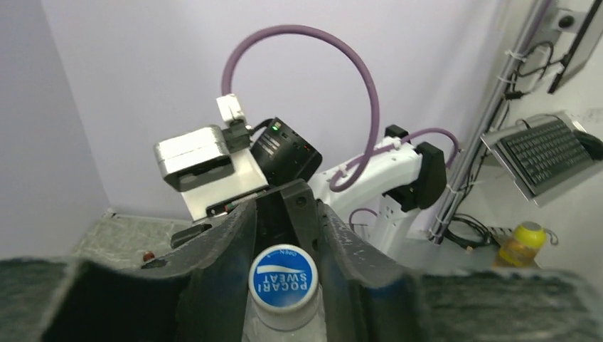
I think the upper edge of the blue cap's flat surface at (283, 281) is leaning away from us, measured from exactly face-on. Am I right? yes
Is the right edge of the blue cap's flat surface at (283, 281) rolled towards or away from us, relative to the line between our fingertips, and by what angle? 2° away
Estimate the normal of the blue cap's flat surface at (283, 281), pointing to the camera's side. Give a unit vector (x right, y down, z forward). [0.04, -0.57, -0.82]
